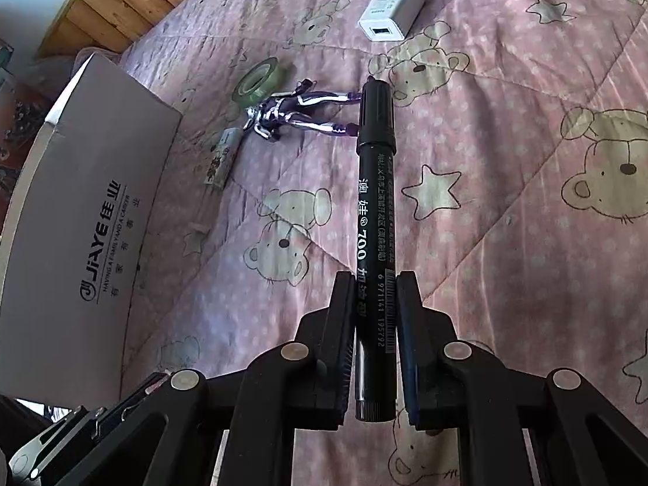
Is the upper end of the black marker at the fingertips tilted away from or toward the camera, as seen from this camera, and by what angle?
19 degrees away

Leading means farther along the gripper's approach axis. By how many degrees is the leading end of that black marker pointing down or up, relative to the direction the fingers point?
51 degrees up

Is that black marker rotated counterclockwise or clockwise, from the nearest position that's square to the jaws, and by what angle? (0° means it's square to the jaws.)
1 degree clockwise

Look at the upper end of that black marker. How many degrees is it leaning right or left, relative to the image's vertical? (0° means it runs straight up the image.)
1 degree right

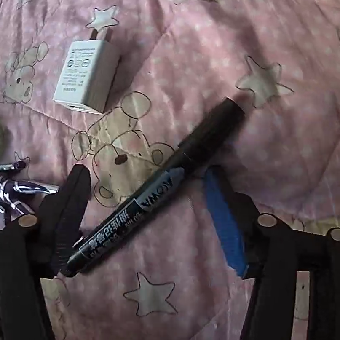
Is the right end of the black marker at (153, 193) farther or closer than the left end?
Closer

